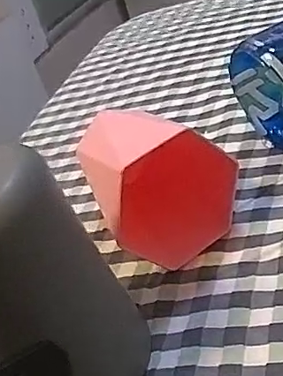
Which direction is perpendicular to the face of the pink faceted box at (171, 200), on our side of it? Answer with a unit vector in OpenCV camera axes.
(0.35, 0.29, -0.89)
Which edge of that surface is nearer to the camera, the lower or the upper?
upper
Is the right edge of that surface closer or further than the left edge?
further
